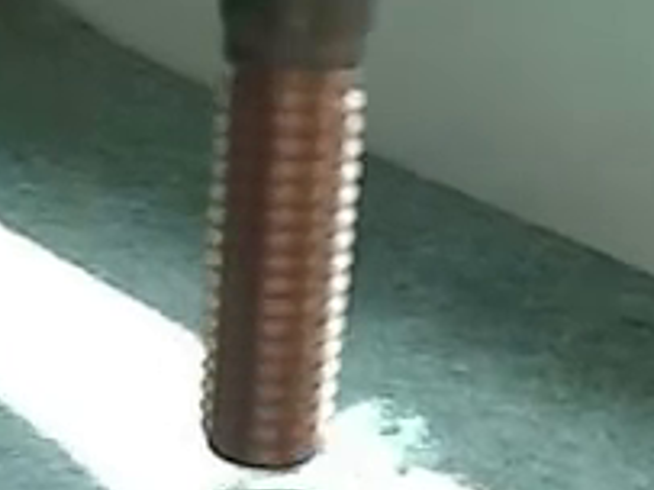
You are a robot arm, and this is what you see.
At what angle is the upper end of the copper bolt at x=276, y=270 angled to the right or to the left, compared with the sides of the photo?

3 degrees to the right

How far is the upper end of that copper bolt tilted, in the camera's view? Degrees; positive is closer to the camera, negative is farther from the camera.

15

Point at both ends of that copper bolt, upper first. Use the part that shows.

x=287, y=66 and x=264, y=468

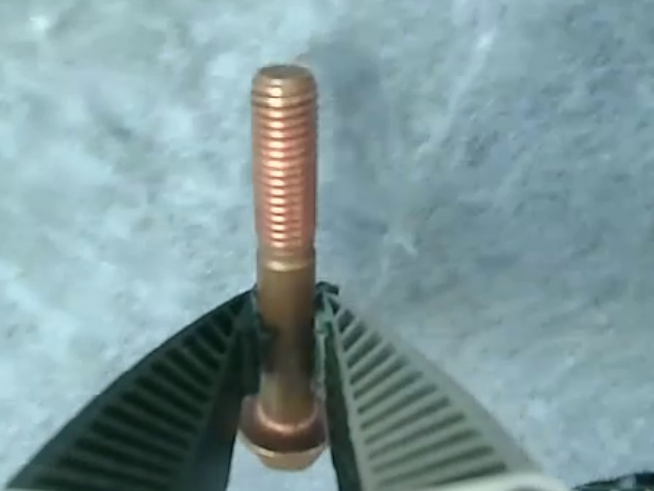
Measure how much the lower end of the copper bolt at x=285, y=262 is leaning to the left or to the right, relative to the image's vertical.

1 degree to the right

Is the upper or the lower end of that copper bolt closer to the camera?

The upper end

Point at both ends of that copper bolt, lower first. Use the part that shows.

x=288, y=468 and x=281, y=66

